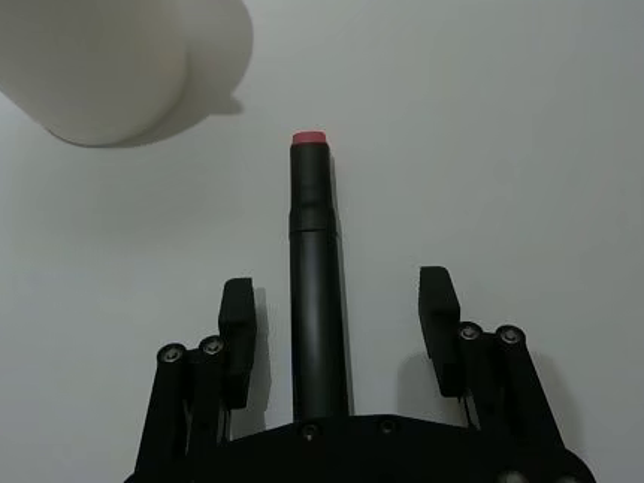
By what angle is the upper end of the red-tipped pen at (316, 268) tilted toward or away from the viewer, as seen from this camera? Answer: Away from the viewer by 16 degrees
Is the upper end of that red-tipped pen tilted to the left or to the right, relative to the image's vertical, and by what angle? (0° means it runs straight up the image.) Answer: To the left by 3 degrees
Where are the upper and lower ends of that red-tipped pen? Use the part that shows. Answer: (310, 131) and (323, 420)
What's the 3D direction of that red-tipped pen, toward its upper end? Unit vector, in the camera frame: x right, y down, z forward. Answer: x=-0.05, y=-0.95, z=0.30
